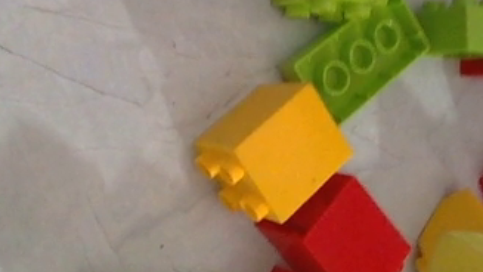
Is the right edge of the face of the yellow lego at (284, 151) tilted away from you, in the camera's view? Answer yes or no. Yes
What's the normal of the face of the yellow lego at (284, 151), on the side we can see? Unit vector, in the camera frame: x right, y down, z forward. [0.47, 0.04, -0.88]
